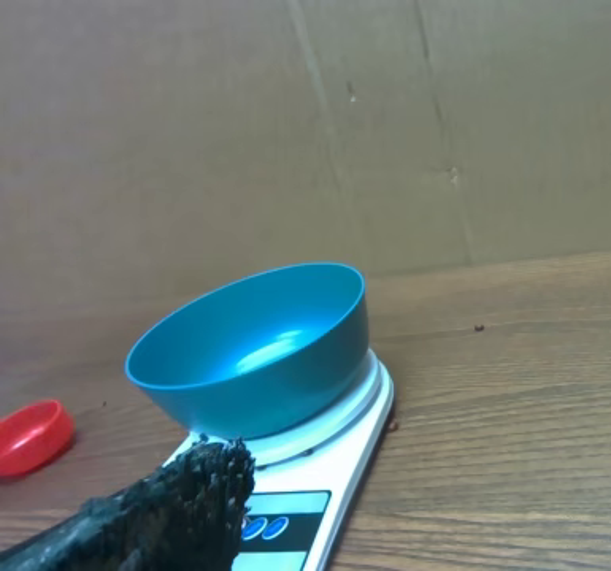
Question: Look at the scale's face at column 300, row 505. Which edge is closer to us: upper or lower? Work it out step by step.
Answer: Normal (right, down, forward): [-0.34, -0.83, -0.43]
Result: The lower edge.

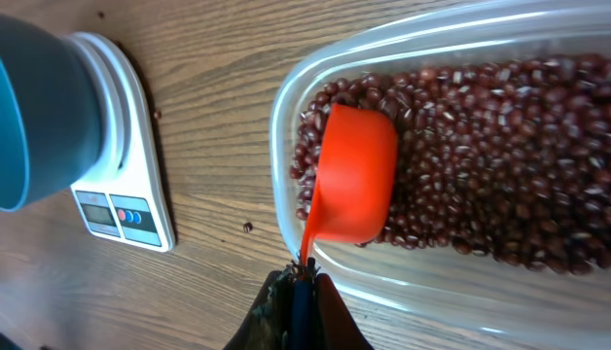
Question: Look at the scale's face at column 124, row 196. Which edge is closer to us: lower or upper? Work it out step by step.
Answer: Normal (right, down, forward): [-0.48, 0.31, -0.82]
Result: The upper edge.

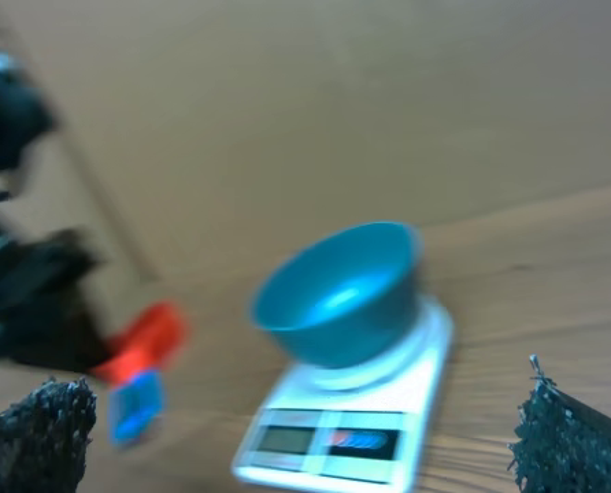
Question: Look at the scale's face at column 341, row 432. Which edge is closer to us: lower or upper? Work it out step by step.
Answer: Normal (right, down, forward): [-0.48, -0.78, -0.40]
Result: The lower edge.

